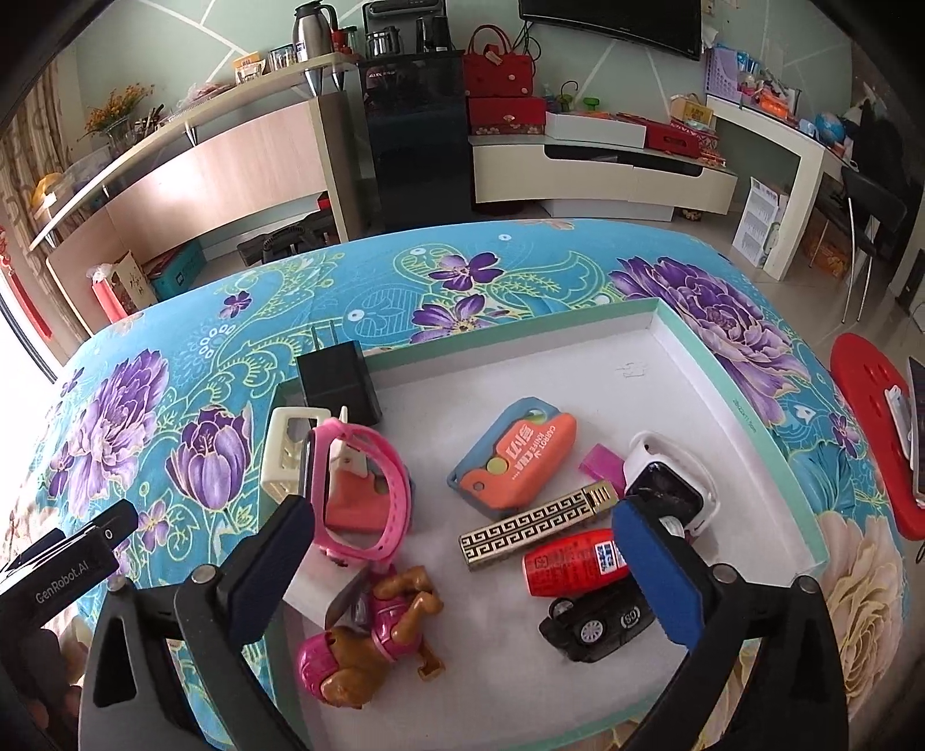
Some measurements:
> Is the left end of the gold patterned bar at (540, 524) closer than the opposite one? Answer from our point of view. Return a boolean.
true
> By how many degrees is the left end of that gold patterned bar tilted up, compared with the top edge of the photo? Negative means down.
-23
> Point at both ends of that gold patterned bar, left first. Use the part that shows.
(463, 554) and (614, 488)
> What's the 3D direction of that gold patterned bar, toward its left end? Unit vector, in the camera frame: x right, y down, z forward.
x=-0.94, y=0.31, z=-0.16
